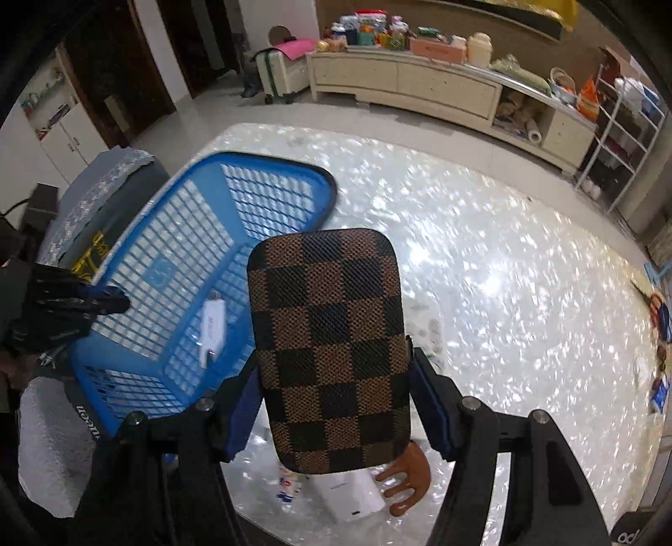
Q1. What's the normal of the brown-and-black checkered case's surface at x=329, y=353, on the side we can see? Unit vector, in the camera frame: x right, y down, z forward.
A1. x=0.01, y=-0.25, z=-0.97

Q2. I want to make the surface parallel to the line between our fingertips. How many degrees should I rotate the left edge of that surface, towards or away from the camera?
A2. Turn it away from the camera by 1°

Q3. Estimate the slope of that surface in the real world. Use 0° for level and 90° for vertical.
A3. 16°

